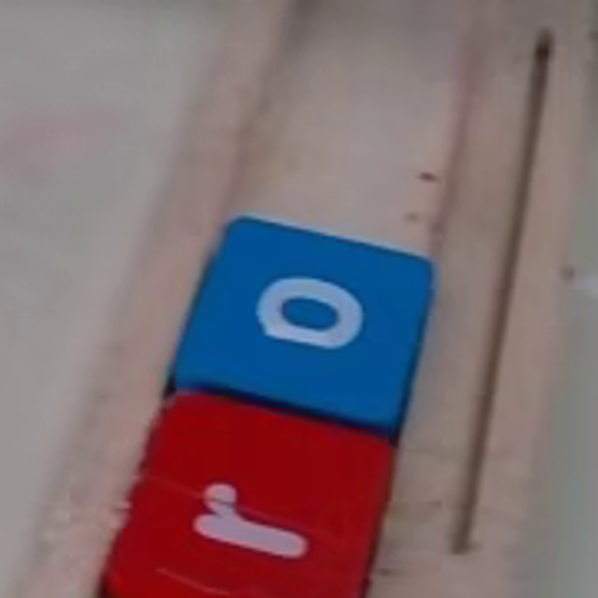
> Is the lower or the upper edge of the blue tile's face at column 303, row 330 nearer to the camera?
Lower.
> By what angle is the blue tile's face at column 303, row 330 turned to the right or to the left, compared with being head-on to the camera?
Right by 6°.
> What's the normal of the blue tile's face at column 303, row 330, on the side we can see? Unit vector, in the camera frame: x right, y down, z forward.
x=0.07, y=-0.64, z=-0.77
